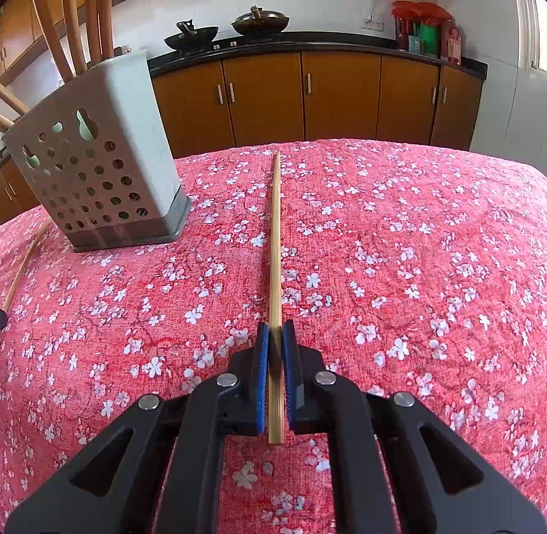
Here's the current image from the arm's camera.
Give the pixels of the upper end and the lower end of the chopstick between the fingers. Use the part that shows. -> (276, 150) and (275, 444)
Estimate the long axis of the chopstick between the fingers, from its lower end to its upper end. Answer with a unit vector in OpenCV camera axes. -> x=0.01, y=-0.76, z=0.65
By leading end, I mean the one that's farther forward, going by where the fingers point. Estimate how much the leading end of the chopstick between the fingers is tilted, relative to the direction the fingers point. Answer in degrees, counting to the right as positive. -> 0
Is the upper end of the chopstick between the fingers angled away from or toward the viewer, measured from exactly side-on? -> away from the viewer
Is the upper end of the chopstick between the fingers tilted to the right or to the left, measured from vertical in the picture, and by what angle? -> 0°
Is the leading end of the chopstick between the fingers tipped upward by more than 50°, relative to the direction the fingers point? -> no
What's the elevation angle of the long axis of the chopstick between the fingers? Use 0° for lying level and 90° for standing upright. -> 0°
